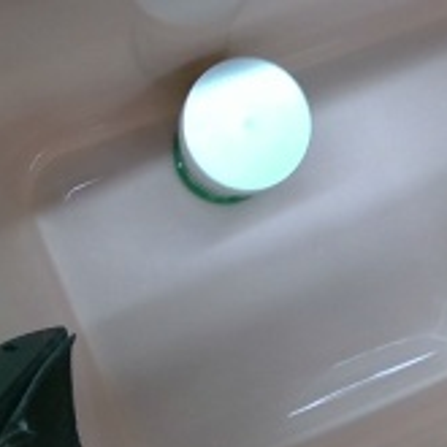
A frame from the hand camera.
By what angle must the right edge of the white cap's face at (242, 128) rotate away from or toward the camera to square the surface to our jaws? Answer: turn it 7° toward the camera
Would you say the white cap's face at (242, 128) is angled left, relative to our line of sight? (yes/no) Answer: no
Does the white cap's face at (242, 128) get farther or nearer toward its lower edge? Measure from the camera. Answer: nearer
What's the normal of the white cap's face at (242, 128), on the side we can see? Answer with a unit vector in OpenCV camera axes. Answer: x=0.13, y=-0.11, z=-0.99
